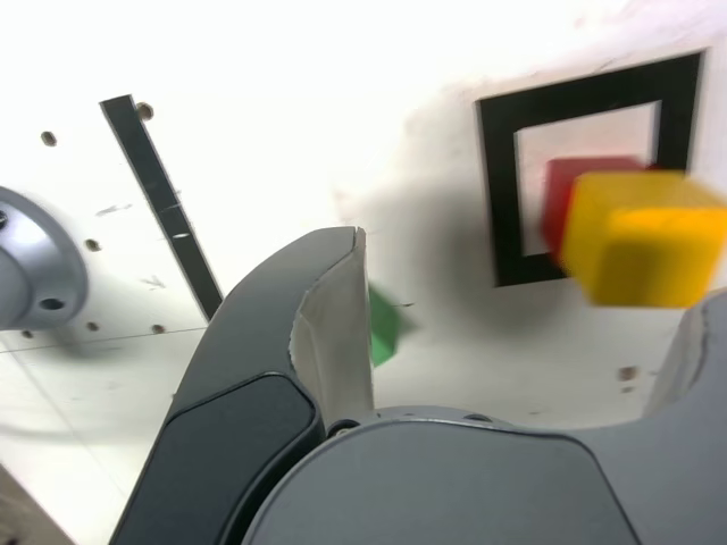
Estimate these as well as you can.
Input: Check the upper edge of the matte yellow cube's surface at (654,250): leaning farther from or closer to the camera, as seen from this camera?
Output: Closer.
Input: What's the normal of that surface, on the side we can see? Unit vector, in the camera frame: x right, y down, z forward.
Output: x=-0.19, y=0.50, z=-0.84
